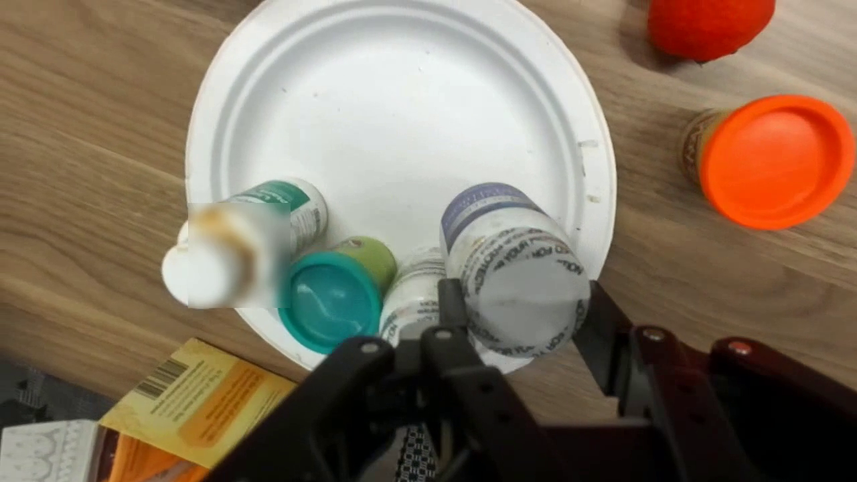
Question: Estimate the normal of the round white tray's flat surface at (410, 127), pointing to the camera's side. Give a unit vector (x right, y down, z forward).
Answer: x=-0.14, y=0.33, z=-0.93

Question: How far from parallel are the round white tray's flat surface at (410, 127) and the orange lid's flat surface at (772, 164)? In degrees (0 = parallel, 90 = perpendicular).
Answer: 2°

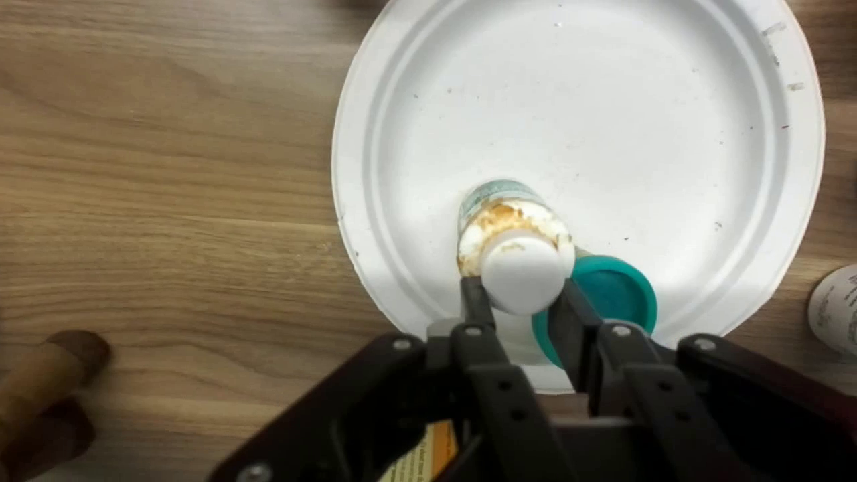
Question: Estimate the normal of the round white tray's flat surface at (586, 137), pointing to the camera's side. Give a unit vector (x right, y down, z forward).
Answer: x=-0.05, y=0.21, z=-0.98

